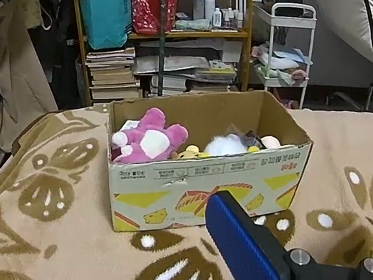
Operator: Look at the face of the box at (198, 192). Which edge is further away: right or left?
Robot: right
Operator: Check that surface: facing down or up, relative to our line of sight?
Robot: down
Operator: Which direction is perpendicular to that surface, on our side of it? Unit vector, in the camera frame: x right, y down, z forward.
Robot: x=0.20, y=0.59, z=-0.78
